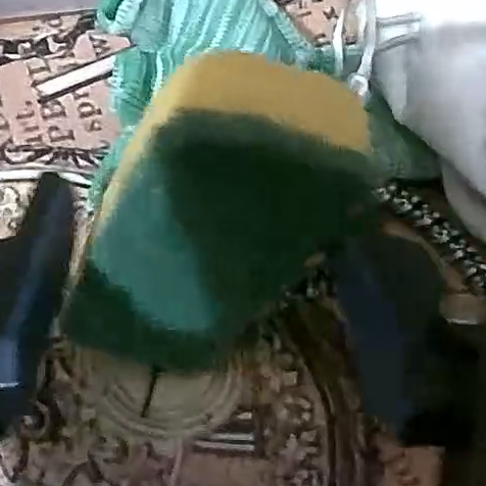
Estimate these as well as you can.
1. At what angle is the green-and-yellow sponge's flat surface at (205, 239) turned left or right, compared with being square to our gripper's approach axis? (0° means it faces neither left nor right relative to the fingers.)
Left by 3 deg.
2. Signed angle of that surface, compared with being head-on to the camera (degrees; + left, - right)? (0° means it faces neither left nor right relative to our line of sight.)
3
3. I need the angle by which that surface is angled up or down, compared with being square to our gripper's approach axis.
Down by 10 deg.
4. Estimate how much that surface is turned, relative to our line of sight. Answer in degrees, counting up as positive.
-44
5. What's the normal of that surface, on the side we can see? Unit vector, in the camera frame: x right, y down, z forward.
[0.01, 0.70, -0.71]
